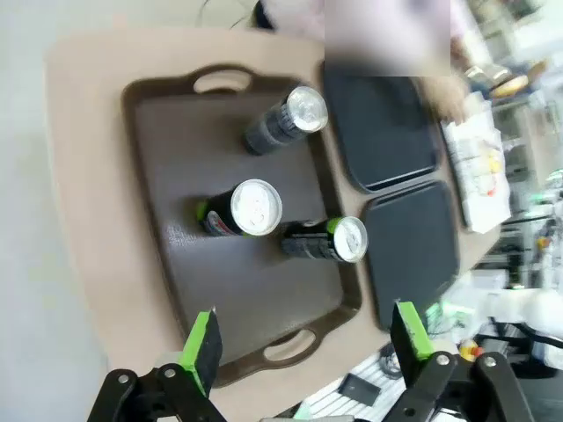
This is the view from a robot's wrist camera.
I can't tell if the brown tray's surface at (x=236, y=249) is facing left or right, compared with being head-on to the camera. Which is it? right
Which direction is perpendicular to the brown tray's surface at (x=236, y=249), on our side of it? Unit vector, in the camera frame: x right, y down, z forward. [0.53, -0.08, -0.84]
